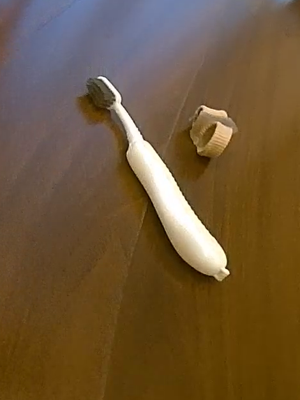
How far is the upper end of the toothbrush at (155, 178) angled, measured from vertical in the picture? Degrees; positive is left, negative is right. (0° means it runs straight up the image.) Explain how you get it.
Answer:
Ends: upper (98, 73); lower (217, 283)
Result: 30
